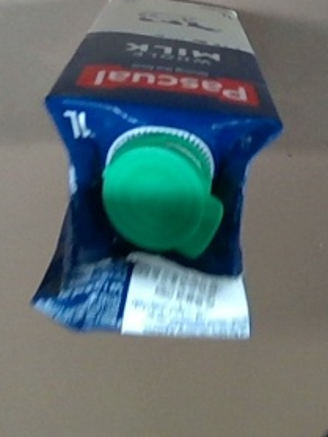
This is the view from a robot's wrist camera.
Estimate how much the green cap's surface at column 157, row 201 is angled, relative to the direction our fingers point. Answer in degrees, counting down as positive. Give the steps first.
Normal (right, down, forward): (-0.16, 0.41, -0.90)
Fingers: (0.06, -0.32, 0.95)
Result: 6
